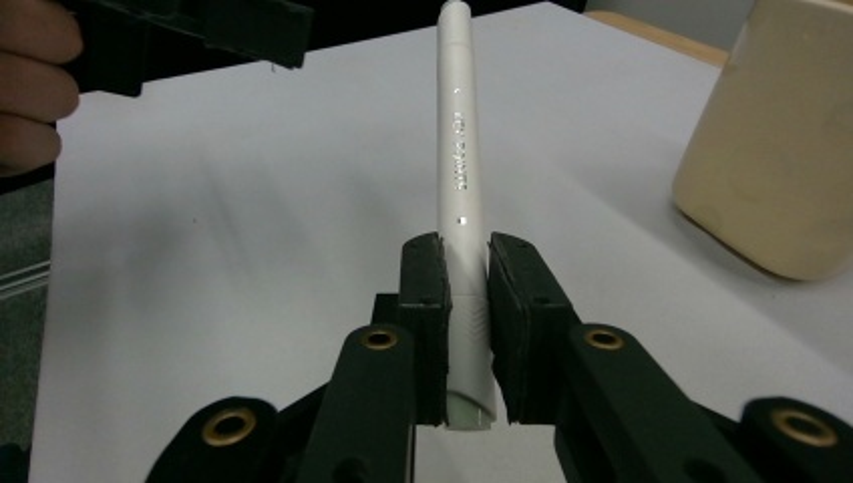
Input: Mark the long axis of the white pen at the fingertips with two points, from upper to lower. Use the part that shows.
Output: (450, 0) and (475, 429)
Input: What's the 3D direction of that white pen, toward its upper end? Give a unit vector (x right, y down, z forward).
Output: (-0.01, -0.89, 0.46)
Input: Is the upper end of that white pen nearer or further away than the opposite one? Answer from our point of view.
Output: further away
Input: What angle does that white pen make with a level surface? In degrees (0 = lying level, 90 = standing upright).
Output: 19°
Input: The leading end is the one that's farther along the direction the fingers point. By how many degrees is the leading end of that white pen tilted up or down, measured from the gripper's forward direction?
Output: 45° up
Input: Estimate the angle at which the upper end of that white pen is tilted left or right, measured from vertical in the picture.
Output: 3° left
